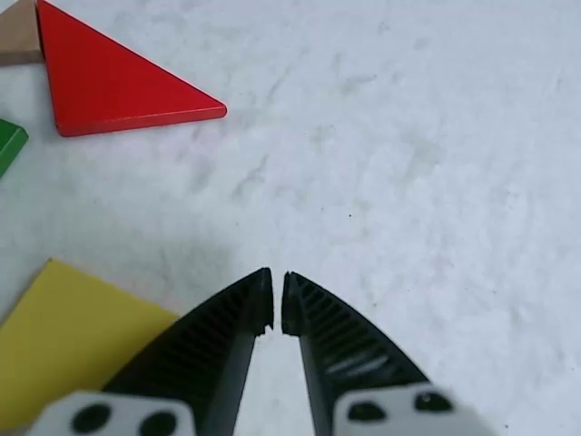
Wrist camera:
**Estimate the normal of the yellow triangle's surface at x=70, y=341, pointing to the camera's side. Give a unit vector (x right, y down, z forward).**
(0.22, -0.32, -0.92)

